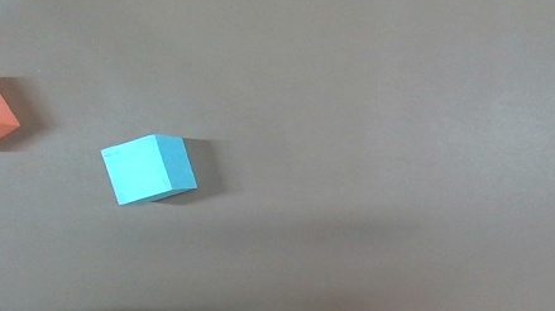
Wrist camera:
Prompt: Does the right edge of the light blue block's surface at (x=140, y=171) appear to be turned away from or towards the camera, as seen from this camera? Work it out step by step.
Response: Normal (right, down, forward): (-0.30, -0.03, -0.95)
Result: Towards the camera.

